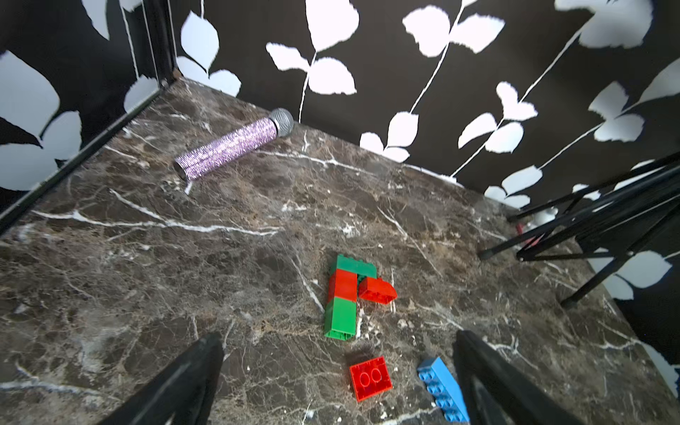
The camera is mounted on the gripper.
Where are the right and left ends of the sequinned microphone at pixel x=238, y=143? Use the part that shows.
x=292, y=116 and x=177, y=173
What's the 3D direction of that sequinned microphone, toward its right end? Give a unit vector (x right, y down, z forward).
[0.54, -0.55, 0.63]
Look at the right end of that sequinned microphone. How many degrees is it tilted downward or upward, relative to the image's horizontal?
Upward by 26°
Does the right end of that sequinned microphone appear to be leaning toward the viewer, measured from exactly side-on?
No
